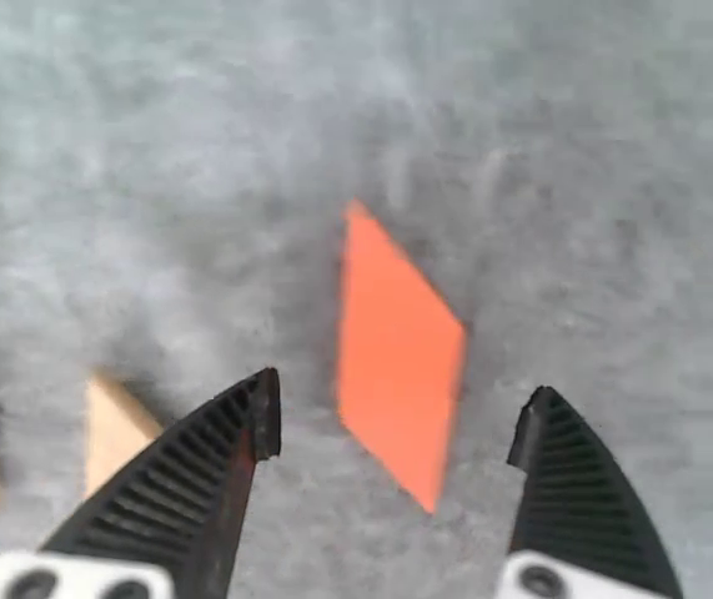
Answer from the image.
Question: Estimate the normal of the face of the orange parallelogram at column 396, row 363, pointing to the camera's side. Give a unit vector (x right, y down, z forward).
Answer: (0.06, 0.27, -0.96)

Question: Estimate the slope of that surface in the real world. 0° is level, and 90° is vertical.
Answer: 1 deg

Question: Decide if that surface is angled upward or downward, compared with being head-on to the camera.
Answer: down

